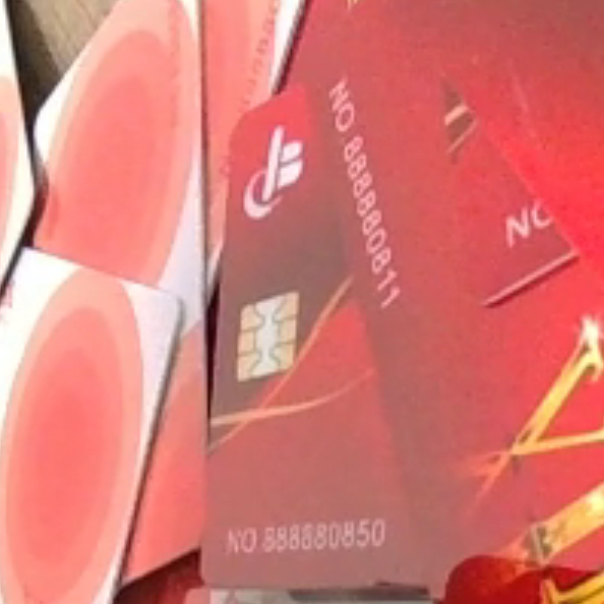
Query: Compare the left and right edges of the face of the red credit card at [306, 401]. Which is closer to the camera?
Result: the right edge
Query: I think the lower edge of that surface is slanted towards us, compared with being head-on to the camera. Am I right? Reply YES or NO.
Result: YES
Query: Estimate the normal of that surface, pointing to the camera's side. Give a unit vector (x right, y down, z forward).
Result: [-0.81, -0.23, -0.54]
